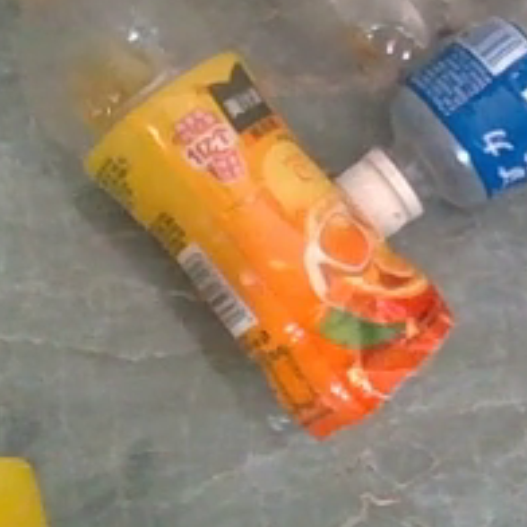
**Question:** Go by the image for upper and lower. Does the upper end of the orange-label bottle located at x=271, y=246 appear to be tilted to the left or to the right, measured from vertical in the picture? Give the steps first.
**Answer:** Ends: upper x=149, y=95; lower x=391, y=394
Result: left

